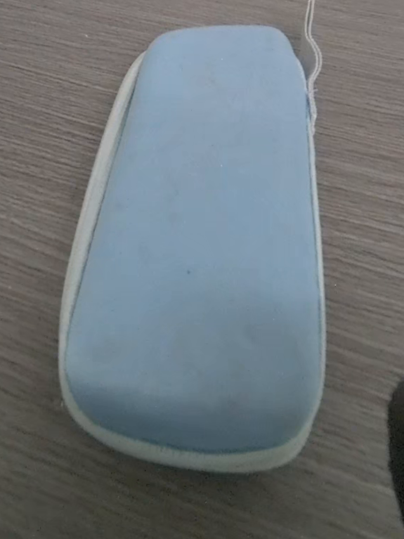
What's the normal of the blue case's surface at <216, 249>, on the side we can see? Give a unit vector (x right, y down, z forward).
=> [0.07, -0.48, -0.88]
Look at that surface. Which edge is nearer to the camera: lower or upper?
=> the lower edge
